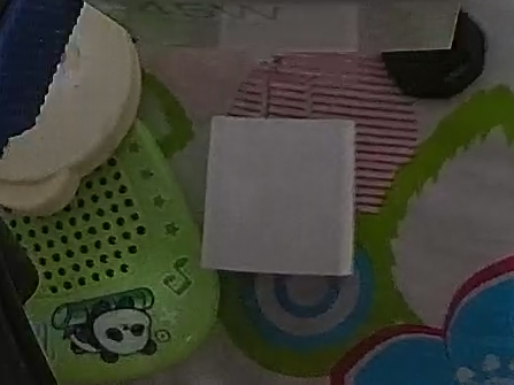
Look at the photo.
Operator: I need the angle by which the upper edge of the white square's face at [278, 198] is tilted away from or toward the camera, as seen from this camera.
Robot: 3 degrees away
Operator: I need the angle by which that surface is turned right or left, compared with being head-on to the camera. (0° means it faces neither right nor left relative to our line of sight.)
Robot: 9 degrees left
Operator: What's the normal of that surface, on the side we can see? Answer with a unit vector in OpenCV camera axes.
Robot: (-0.18, -0.06, -0.98)
